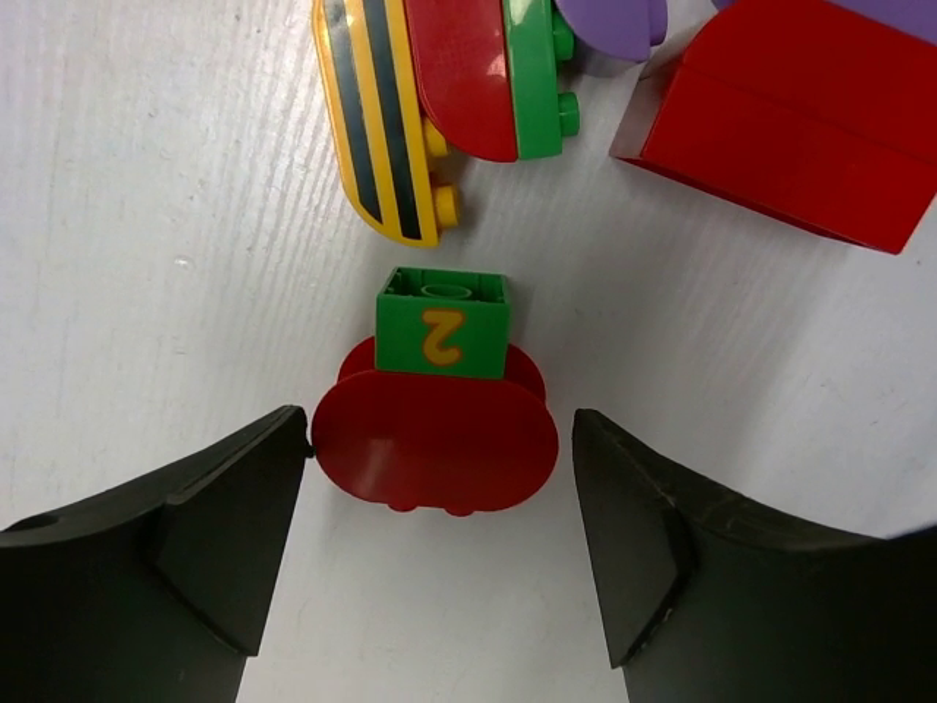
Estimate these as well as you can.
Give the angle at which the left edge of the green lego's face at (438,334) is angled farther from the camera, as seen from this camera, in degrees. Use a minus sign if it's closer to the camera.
3
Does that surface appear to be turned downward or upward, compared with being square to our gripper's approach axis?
Upward
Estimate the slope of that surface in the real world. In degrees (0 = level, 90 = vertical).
0 degrees
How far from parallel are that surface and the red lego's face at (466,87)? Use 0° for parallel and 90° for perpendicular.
1 degree
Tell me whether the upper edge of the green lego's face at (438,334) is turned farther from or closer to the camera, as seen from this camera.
Closer to the camera
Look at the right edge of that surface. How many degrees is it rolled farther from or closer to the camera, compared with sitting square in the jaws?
Closer to the camera by 1 degree
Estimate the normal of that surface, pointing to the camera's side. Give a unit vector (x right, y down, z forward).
(-0.01, 0.34, -0.94)
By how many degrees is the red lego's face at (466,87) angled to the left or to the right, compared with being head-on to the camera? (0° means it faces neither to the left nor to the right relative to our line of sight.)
To the left by 1 degree
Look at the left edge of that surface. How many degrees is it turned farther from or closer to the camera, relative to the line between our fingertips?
Farther from the camera by 1 degree
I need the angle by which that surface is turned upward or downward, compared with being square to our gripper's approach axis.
Upward by 30 degrees
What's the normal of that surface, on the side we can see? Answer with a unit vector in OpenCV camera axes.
(-0.01, 0.35, -0.94)
